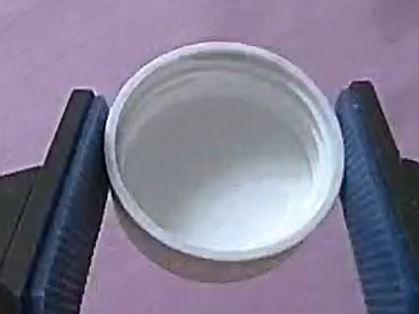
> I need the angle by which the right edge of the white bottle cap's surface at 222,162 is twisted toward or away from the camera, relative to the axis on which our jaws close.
Toward by 8°.
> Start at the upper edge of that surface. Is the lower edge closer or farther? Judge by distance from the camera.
Closer.
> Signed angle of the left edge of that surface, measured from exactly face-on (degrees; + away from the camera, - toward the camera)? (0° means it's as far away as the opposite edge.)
8
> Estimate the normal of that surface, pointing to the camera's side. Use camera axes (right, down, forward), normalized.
x=-0.15, y=-0.30, z=-0.94
